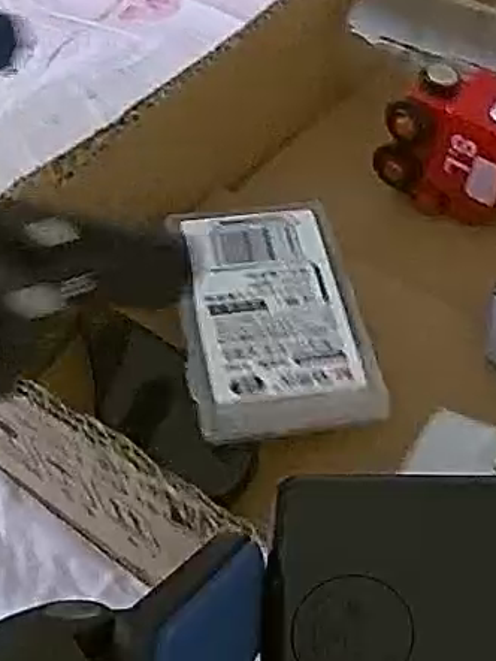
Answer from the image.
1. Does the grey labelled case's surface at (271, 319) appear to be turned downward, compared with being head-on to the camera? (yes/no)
No.
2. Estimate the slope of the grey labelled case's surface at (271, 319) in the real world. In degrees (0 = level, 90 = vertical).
4 degrees.
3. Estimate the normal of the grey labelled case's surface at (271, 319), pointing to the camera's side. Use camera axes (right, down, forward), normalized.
x=-0.06, y=-0.63, z=-0.77
